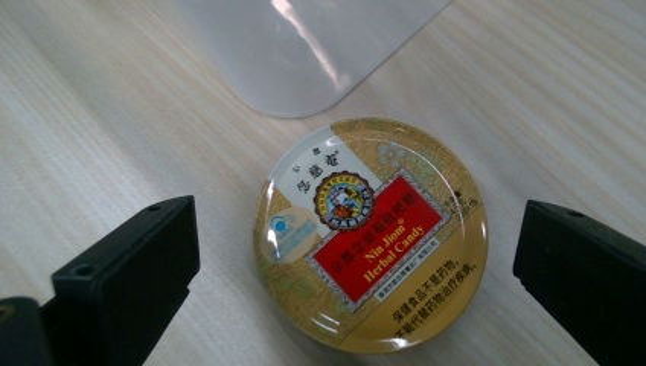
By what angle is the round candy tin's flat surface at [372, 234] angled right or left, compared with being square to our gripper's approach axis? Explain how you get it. Normal (right, down, forward): x=-0.02, y=-0.17, z=-0.99
Fingers: x=-0.01, y=-0.31, z=0.95
Result: 2° left
